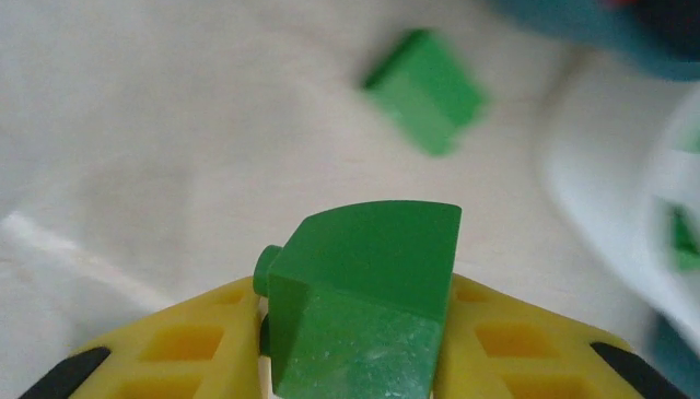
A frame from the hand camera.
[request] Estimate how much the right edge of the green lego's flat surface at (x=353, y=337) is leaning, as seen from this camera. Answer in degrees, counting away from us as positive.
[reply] -20
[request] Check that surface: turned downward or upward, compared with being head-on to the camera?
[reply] Downward
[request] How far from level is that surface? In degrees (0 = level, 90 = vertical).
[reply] 35°
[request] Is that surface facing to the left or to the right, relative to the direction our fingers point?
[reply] To the left
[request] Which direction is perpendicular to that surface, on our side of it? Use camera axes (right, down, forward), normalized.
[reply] x=-0.29, y=0.34, z=-0.90
